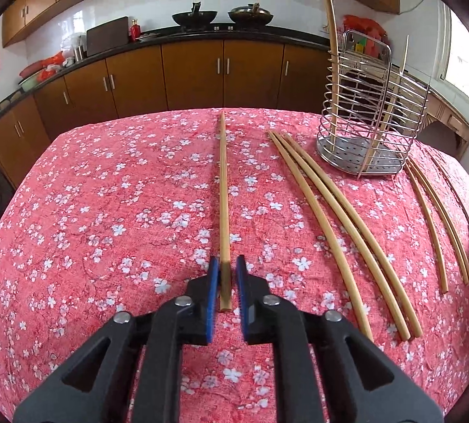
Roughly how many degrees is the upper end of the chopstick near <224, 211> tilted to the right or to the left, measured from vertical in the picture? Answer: 1 degree to the left
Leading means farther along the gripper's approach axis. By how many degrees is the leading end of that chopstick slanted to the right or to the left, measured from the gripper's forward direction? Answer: 2 degrees to the left
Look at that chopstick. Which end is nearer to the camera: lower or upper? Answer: The lower end
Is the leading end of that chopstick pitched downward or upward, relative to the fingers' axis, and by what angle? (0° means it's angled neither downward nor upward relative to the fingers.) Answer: 36 degrees upward
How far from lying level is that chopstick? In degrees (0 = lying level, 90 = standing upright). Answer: 0 degrees
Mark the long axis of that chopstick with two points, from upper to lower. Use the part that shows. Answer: <222, 112> and <226, 311>
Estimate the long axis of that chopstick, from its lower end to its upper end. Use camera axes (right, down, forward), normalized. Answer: x=-0.05, y=-0.78, z=0.63
